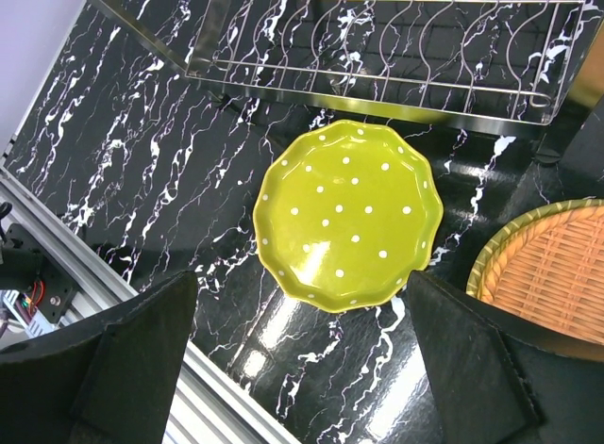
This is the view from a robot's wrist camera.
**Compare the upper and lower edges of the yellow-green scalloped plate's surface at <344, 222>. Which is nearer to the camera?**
The lower edge

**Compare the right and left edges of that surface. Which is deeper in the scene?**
The left edge

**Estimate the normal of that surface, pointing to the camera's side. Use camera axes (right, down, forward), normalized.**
(-0.39, -0.18, -0.90)

